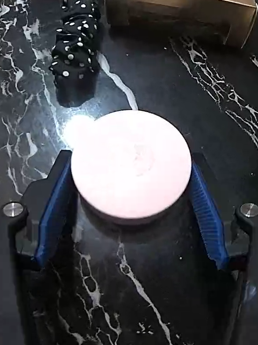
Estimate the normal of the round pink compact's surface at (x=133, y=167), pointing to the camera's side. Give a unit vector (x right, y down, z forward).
x=0.05, y=-0.31, z=-0.95
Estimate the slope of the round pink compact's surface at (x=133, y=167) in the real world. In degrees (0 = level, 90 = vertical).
4 degrees
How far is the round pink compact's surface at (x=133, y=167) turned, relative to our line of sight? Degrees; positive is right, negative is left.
4
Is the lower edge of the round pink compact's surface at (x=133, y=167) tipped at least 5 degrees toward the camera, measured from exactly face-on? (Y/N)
Y
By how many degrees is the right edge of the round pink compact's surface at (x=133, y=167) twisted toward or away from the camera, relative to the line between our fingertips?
away from the camera by 2 degrees
